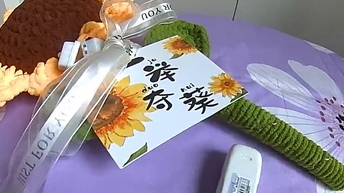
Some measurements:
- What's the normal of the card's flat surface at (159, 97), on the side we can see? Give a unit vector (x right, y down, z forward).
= [0.08, -0.66, -0.75]
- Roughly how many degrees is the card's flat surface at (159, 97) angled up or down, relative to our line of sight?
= Up by 41°.
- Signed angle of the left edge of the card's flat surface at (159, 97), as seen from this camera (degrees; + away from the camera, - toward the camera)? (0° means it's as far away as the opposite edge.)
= -2
